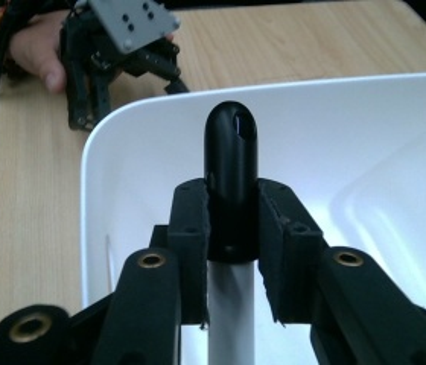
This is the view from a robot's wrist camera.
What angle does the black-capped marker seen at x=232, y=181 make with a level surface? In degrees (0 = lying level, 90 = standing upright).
26 deg
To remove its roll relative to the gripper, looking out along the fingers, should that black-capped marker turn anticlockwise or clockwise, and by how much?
Turn it clockwise by 2 deg
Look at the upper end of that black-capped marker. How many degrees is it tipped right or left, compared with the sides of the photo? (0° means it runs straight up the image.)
Left by 2 deg
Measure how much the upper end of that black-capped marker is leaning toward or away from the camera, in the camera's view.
Away by 6 deg
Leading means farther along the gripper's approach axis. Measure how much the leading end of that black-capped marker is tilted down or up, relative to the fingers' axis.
Up by 67 deg
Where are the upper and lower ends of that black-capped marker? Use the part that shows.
x=228, y=101 and x=235, y=262
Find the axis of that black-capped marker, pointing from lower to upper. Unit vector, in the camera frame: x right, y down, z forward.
(-0.03, -0.99, 0.09)
